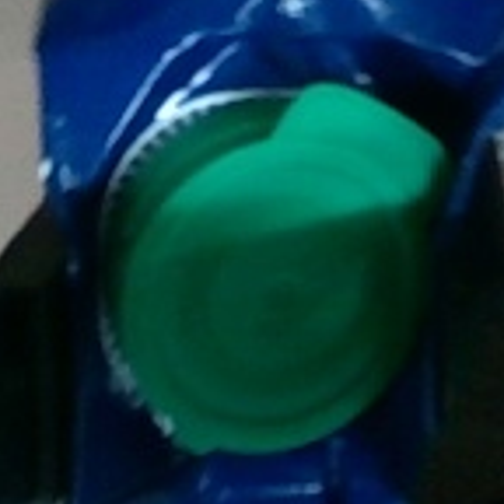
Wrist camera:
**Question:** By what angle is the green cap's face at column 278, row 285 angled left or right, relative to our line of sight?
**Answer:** 0°.

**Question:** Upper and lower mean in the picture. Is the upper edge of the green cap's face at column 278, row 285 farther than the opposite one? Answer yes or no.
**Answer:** No.

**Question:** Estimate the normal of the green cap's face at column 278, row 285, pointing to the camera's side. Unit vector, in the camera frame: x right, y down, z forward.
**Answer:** (-0.02, 0.30, -0.95)

